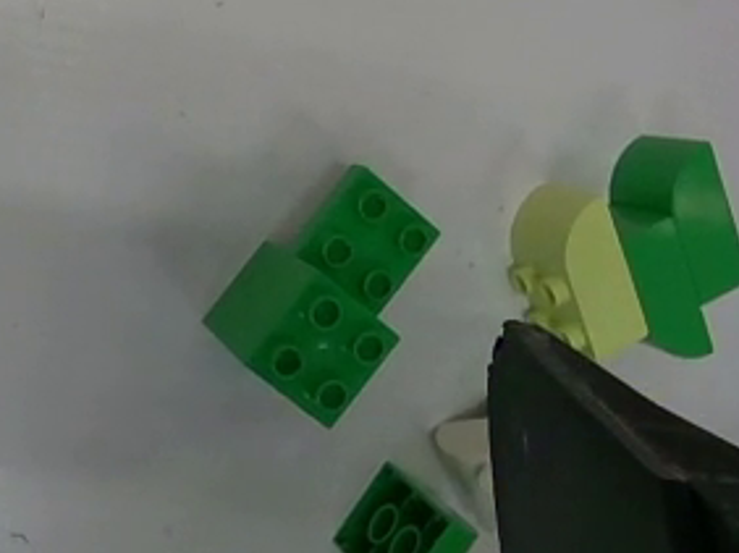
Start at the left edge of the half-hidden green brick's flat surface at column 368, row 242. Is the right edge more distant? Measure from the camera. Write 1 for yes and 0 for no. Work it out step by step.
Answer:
Normal (right, down, forward): [0.40, 0.11, -0.91]
Result: 1
